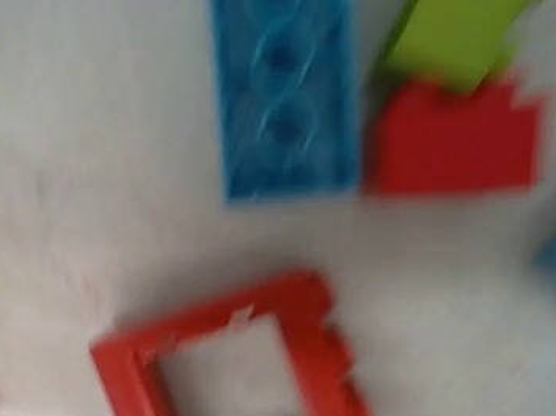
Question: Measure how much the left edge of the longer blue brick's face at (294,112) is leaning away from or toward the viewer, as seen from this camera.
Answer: 1 degree away.

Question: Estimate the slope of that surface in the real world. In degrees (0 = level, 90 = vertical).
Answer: 4 degrees.

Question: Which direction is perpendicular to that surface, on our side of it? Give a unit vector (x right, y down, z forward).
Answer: [-0.03, 0.02, -1.00]

